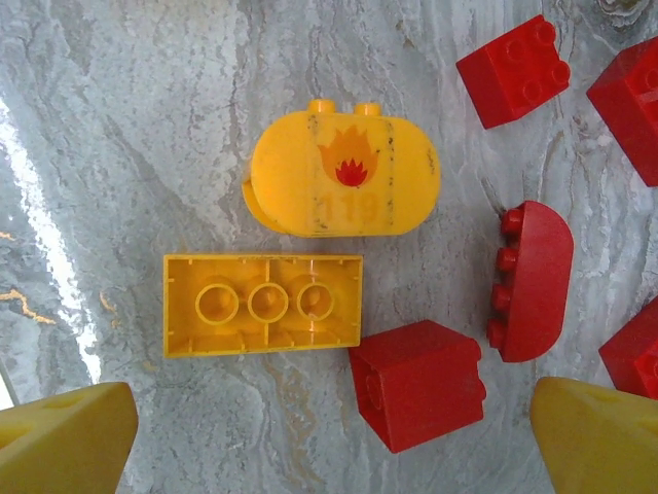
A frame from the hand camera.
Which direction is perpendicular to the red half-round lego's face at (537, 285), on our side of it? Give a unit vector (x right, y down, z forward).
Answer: [-0.21, 0.02, -0.98]
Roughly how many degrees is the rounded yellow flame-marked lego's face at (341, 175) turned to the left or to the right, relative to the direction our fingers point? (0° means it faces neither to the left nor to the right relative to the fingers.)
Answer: To the right by 19°.
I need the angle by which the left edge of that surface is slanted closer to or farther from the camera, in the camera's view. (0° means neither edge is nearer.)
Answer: Closer to the camera by 19°.
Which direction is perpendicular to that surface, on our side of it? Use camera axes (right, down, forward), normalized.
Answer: [0.30, 0.07, -0.95]
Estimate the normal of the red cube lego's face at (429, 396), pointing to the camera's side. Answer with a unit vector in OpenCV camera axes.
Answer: [0.29, 0.04, -0.96]
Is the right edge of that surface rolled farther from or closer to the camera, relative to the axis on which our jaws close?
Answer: Farther from the camera.
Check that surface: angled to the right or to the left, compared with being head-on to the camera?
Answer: To the right.
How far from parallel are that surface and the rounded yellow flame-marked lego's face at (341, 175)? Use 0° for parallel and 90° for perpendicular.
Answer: 2°.
